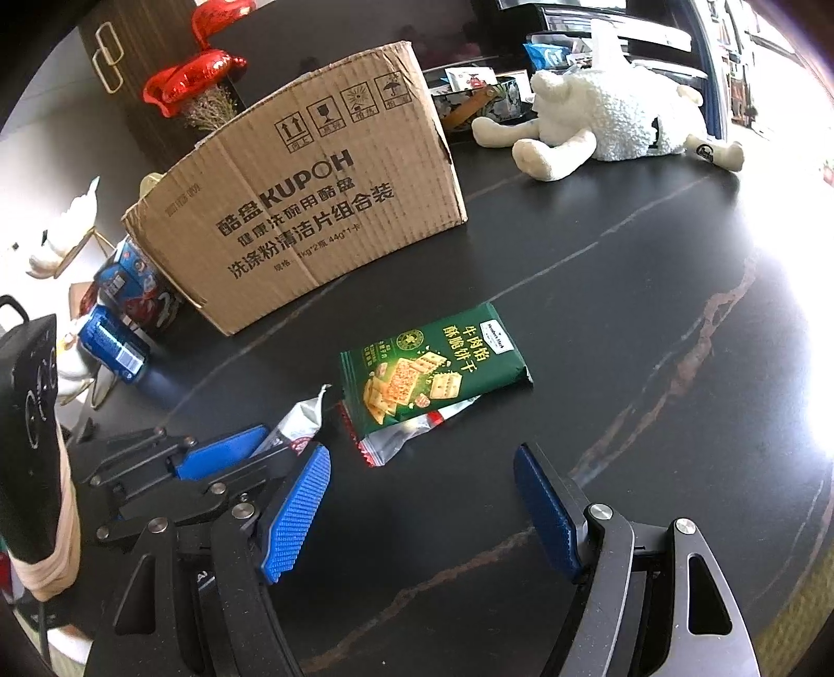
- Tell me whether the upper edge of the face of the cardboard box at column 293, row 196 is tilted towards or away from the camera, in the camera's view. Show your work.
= Normal (right, down, forward): [0.25, 0.73, -0.64]
Result: towards the camera
